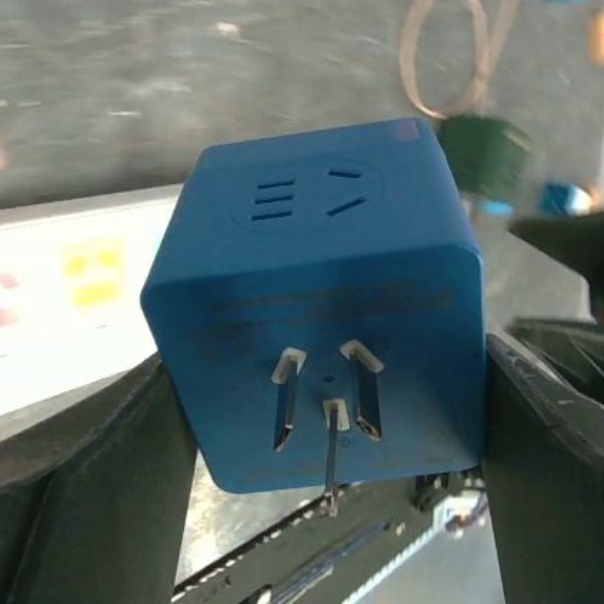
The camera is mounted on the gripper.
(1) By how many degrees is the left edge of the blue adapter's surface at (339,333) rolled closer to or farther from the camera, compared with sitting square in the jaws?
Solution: Closer by 1°
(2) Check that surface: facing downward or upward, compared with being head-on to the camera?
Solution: Down
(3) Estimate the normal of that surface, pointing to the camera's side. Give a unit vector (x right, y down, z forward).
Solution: x=-0.03, y=0.56, z=-0.83
